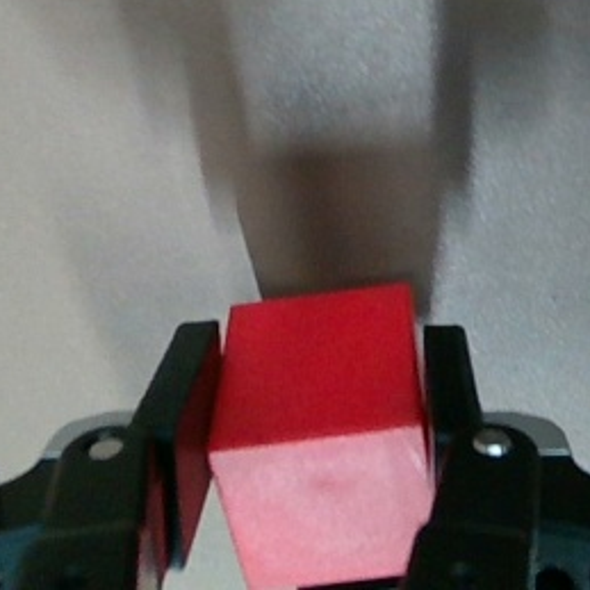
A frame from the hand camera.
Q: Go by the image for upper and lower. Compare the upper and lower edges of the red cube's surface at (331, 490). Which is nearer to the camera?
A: upper
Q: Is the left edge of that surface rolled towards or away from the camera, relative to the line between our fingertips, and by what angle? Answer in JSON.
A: {"direction": "towards", "degrees": 1}
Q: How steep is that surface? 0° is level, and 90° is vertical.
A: 8 deg
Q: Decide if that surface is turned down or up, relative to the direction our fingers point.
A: down
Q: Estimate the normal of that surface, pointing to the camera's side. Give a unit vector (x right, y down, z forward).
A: (-0.05, 0.60, -0.80)
